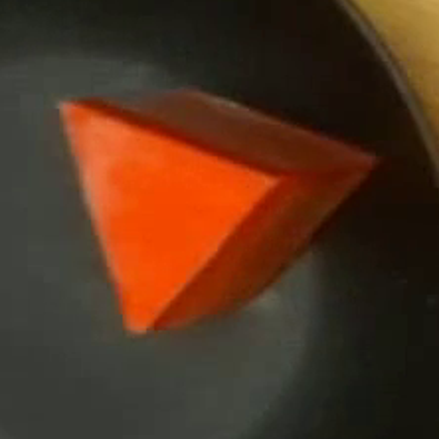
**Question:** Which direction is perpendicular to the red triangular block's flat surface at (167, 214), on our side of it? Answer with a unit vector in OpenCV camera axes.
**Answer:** x=-0.49, y=0.20, z=-0.85

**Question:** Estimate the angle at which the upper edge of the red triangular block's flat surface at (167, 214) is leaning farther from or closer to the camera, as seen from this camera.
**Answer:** closer by 13°

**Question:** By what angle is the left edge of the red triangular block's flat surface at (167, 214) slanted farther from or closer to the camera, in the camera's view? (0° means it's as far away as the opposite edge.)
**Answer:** farther by 32°

